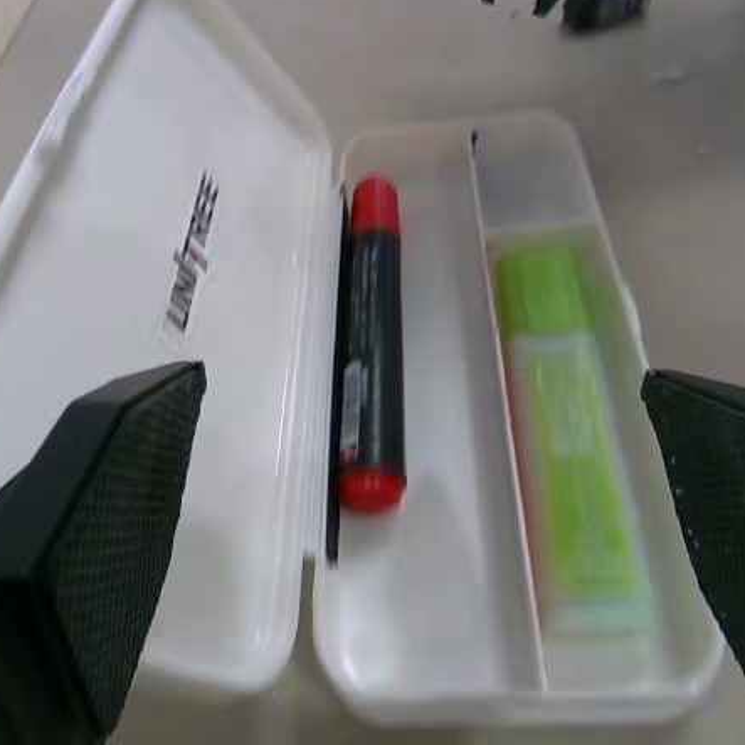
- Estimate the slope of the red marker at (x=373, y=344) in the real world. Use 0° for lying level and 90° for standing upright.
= 0°
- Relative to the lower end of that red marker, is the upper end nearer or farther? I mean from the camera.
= Farther
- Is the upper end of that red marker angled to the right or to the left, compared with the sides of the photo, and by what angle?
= Right by 1°
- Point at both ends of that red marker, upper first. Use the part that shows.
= (x=377, y=177) and (x=368, y=512)
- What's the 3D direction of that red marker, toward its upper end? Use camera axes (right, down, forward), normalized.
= (0.02, -0.82, 0.58)
